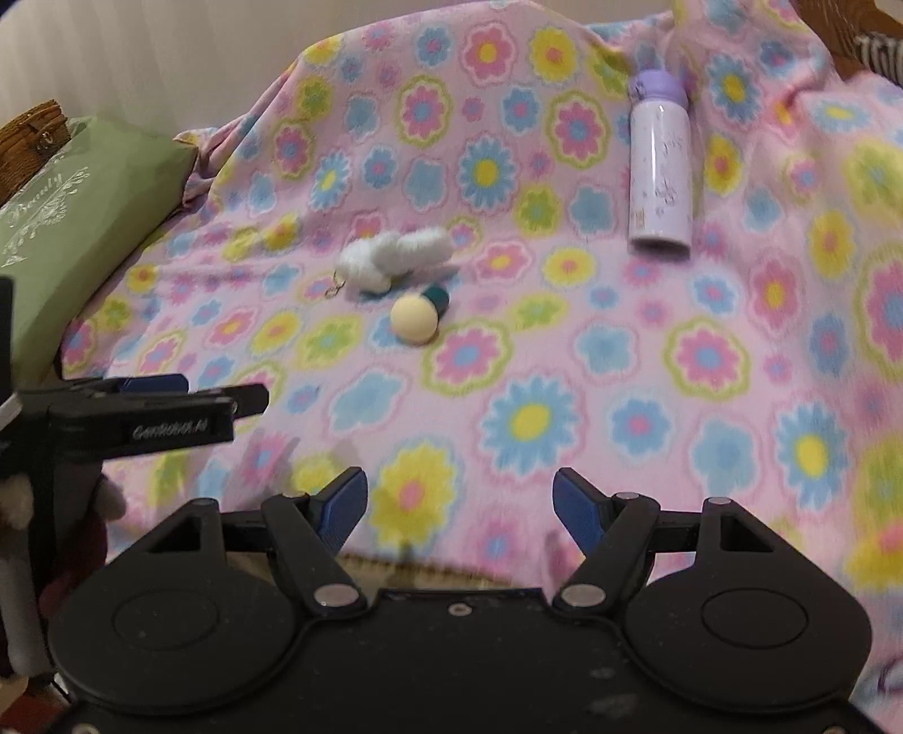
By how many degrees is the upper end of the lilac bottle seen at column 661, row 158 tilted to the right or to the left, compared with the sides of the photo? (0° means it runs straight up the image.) 4 deg to the left
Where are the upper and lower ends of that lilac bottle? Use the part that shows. column 652, row 69 and column 663, row 247
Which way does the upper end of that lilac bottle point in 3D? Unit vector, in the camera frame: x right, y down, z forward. x=0.07, y=-0.99, z=-0.08
